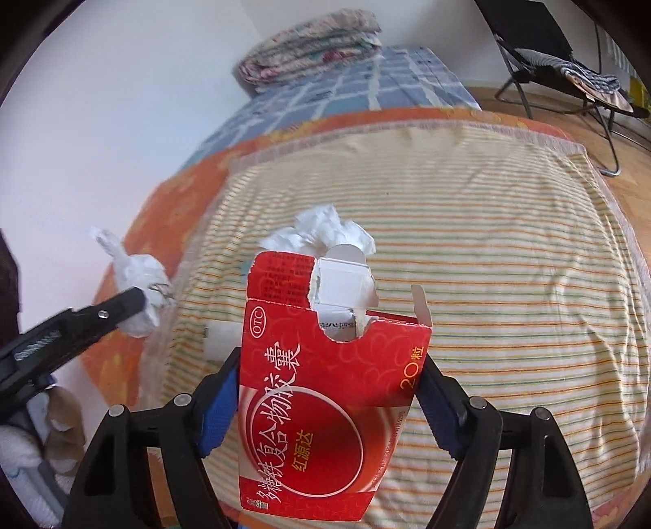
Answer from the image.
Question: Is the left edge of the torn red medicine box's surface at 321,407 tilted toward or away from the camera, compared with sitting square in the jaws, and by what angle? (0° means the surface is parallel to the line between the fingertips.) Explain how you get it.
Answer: Normal (right, down, forward): x=-0.03, y=-0.03, z=-1.00
Line between the fingertips: x=1.00, y=0.00, z=-0.01
Result: away by 1°

